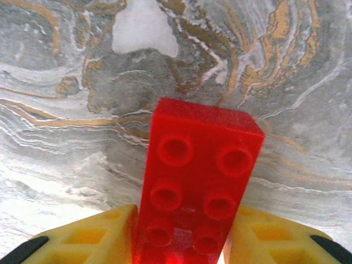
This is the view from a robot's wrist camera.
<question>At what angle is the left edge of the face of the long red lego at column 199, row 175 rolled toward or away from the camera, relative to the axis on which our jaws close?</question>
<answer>Away by 4 deg</answer>
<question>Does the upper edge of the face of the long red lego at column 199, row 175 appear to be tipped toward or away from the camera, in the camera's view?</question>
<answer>Toward</answer>
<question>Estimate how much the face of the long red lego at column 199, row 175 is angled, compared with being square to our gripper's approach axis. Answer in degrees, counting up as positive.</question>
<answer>2</answer>
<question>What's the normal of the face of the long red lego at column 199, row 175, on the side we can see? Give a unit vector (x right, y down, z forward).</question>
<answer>(-0.07, 0.39, -0.92)</answer>
